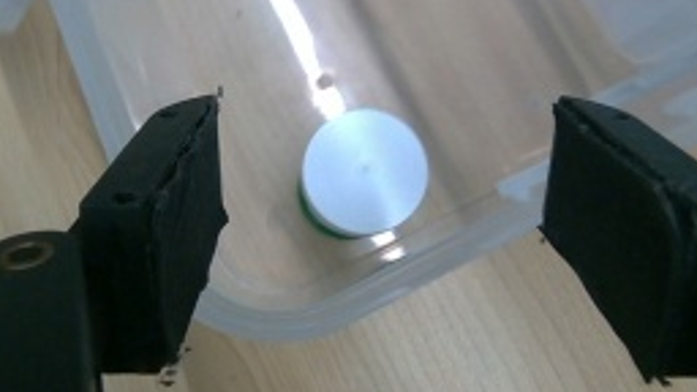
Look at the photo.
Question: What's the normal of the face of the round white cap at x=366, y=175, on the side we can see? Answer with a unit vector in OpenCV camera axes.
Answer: x=-0.01, y=-0.10, z=-0.99

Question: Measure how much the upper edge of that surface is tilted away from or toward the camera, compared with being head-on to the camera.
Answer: 8 degrees away.

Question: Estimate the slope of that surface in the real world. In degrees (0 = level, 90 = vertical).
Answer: 7 degrees.

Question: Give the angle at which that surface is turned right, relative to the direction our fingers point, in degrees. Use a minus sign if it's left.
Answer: -3

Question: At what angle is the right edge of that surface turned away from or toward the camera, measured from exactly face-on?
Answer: 1 degree away.

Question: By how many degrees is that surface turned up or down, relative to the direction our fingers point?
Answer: 32 degrees up.

